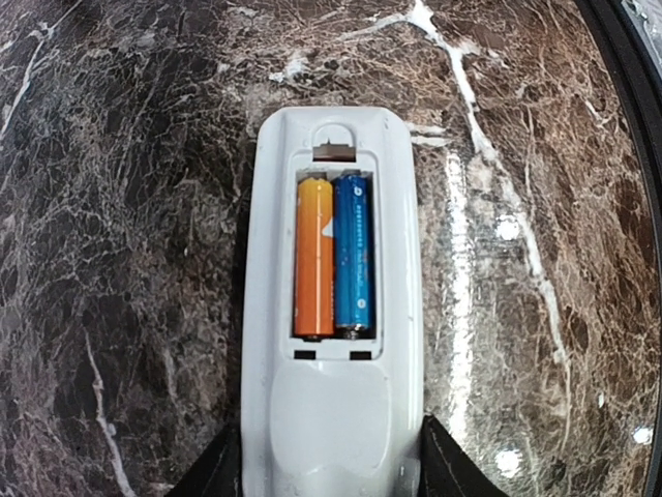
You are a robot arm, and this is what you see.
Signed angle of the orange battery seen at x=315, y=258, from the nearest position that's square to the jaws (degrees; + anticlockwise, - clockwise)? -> -1
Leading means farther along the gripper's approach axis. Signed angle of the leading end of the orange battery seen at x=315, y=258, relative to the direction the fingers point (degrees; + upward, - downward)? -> 52
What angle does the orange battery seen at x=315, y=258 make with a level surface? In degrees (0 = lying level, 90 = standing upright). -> 3 degrees
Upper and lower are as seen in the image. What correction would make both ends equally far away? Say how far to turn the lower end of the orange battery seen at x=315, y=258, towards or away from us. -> turn it 14 degrees away from us
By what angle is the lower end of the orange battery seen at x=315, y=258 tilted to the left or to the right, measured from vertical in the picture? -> 0 degrees
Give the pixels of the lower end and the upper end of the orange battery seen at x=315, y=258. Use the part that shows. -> x=315, y=338 and x=315, y=178
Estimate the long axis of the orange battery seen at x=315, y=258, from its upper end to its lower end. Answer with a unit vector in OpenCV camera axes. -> x=0.01, y=0.97, z=-0.26
